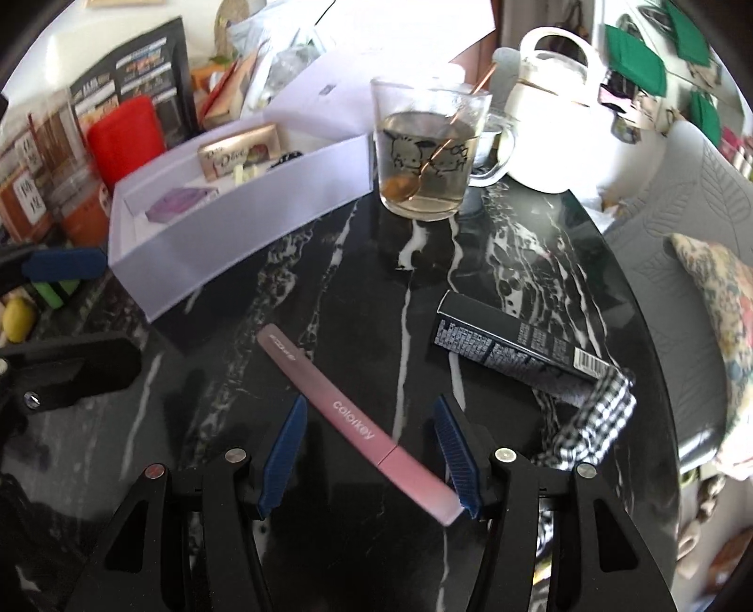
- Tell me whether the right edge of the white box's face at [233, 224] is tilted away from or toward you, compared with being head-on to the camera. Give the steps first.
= Normal (right, down, forward): (0.67, 0.59, -0.45)
Result: away
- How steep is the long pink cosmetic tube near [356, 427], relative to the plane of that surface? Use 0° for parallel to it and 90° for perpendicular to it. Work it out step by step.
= Ends: right [458, 516]; left [263, 328]
Axis, left to right (right, down, forward): (0.72, 0.55, -0.43)
Other normal: (0.67, 0.59, -0.45)
Result: 86 degrees
